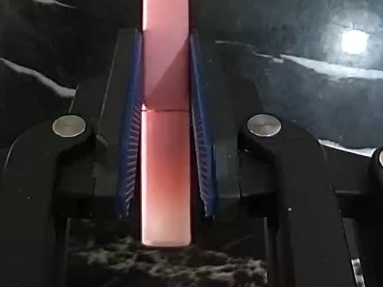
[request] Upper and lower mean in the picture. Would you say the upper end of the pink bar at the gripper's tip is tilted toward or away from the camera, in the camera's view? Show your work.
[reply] Ends: upper column 167, row 109; lower column 166, row 246
Axis, lower to upper (right, down, forward): x=0.00, y=-0.99, z=-0.13
Result: toward
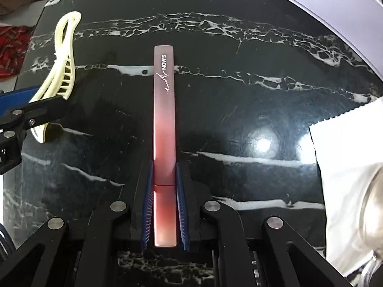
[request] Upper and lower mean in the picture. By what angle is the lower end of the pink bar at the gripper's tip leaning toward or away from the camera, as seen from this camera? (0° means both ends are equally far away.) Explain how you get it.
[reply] Ends: lower column 165, row 246; upper column 164, row 45
Axis, upper to lower (right, down, forward): x=0.02, y=1.00, z=-0.08
Result: toward by 5 degrees
